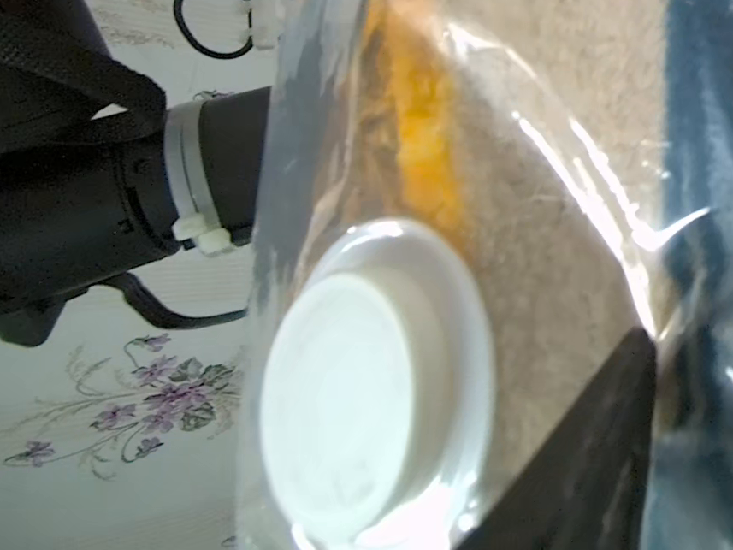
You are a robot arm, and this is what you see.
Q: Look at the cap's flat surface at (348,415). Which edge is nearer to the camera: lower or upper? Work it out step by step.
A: Normal (right, down, forward): (-0.82, 0.13, -0.56)
Result: Upper
